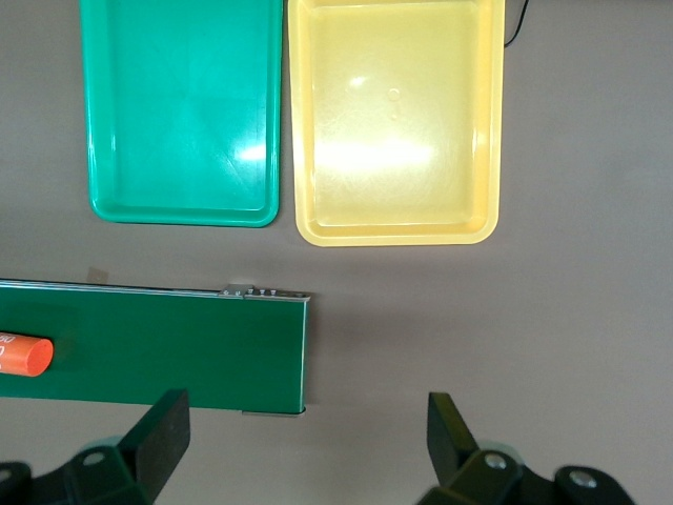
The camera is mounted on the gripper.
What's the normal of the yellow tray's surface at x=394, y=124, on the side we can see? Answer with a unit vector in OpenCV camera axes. [-0.02, 0.13, -0.99]
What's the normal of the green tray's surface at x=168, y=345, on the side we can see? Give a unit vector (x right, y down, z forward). [-0.02, 0.12, -0.99]
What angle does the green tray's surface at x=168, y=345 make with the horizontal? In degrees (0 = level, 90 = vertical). 0 deg
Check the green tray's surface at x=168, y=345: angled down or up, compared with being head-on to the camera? Down
